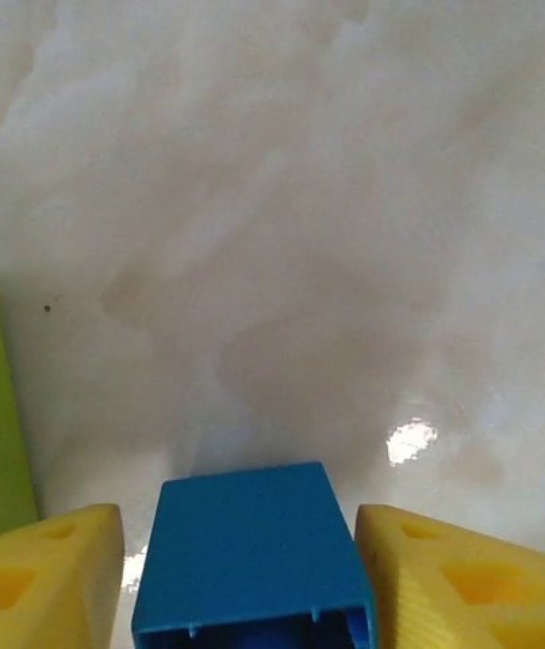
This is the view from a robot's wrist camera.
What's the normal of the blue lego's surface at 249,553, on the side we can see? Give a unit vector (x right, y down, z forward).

[-0.12, -0.98, -0.19]

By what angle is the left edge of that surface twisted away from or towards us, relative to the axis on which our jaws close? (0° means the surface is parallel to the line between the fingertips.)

7° away

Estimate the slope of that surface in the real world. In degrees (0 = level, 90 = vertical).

89°

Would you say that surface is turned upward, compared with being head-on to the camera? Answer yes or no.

yes

